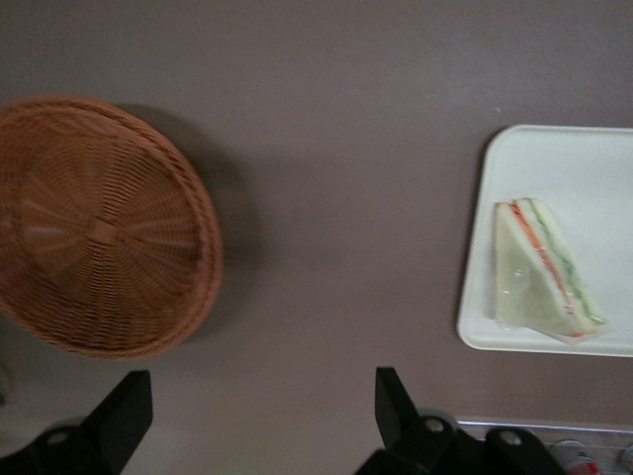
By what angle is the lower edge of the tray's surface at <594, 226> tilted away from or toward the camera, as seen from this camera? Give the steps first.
Normal (right, down, forward): (-0.05, 0.31, -0.95)
Result: away from the camera by 20 degrees
